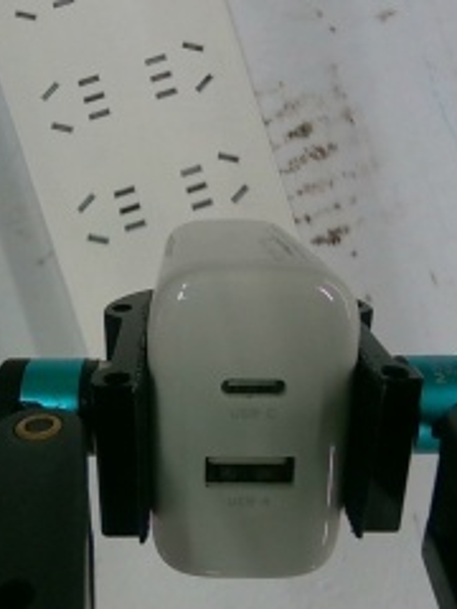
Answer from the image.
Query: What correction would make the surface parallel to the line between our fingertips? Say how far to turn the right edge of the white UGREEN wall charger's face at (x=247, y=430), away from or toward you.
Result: 0 degrees.
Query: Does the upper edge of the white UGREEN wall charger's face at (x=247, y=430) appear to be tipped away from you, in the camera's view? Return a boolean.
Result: False
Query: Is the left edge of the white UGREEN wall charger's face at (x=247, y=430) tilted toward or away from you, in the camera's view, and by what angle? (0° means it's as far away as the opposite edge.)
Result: Toward by 8 degrees.
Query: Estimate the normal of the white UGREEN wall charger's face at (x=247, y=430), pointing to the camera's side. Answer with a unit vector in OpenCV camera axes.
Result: (0.10, 0.25, -0.96)
